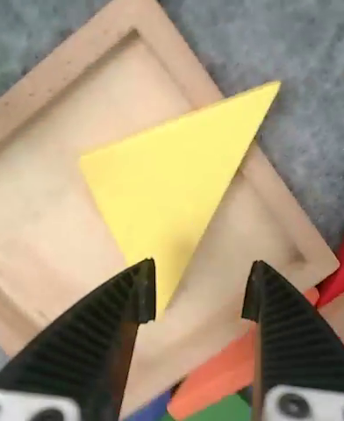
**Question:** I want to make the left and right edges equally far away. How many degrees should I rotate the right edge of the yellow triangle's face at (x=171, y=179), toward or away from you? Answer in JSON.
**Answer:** {"turn": "away", "degrees": 2}

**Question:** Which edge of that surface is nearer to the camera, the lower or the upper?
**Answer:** upper

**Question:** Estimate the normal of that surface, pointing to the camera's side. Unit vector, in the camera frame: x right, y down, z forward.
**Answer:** x=-0.03, y=0.34, z=-0.94

